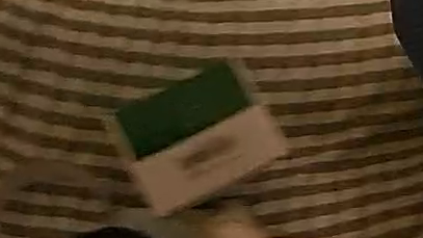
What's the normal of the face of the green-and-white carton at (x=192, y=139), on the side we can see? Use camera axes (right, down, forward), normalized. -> x=0.08, y=-0.02, z=-1.00
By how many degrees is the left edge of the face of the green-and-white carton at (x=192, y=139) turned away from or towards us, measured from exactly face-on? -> towards us by 3 deg
